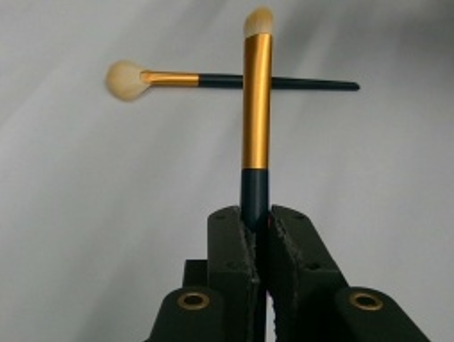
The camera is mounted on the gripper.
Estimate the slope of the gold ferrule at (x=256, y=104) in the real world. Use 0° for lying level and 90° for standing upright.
29 deg
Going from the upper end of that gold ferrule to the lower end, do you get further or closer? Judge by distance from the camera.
Closer
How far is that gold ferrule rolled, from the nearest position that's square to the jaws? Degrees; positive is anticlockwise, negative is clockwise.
-2
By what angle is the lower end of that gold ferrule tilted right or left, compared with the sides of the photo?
2 deg left
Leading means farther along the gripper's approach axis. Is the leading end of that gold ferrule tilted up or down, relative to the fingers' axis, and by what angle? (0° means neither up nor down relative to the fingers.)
74 deg up
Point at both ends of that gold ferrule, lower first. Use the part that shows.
(x=254, y=167) and (x=259, y=34)
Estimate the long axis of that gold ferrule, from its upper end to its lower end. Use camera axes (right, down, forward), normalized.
[-0.03, 1.00, -0.08]
